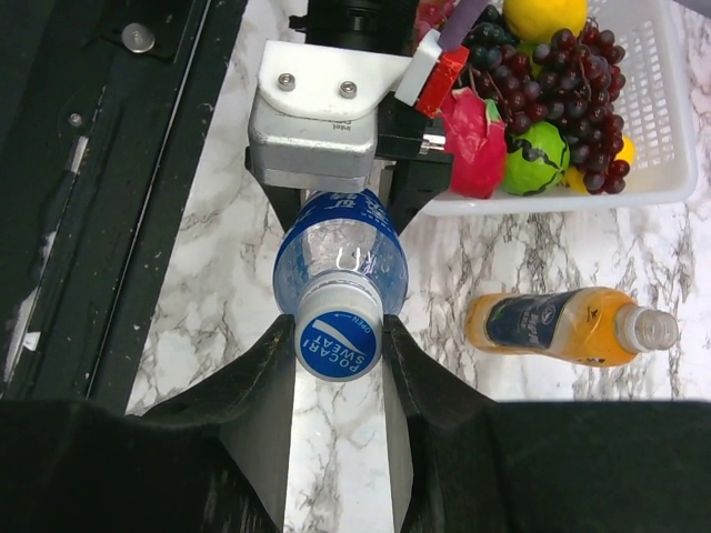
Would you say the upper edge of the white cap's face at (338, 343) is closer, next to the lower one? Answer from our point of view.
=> yes
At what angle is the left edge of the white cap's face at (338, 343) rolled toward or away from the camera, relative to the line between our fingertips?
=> toward by 2°
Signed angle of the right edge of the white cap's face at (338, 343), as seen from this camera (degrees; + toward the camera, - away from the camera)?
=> 0
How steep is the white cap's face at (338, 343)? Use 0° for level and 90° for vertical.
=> 30°
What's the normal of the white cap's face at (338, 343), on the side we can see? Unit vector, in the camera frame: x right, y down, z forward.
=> (0.04, 0.37, -0.93)
